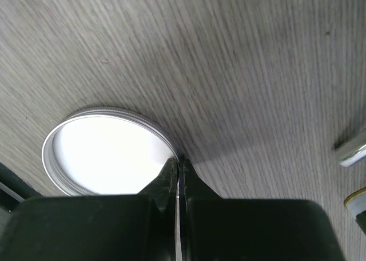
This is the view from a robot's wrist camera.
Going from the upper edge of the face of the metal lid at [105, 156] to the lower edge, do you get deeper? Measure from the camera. yes
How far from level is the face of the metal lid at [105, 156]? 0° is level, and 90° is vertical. 2 degrees
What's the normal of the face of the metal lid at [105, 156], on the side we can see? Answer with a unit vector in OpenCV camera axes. (-0.01, 0.61, -0.79)
